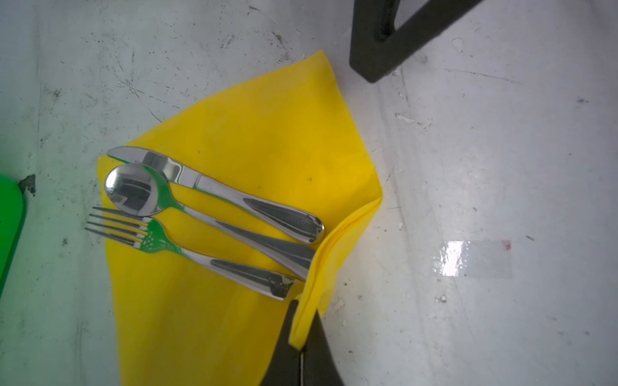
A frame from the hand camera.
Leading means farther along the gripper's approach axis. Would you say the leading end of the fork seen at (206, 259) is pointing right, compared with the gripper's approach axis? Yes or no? no
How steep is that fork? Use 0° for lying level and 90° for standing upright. 2°
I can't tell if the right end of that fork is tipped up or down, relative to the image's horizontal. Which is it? down
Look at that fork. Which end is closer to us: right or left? the right end
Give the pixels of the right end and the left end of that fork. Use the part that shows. (298, 296) and (89, 212)
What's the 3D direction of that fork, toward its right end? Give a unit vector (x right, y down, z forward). x=0.94, y=0.24, z=-0.23
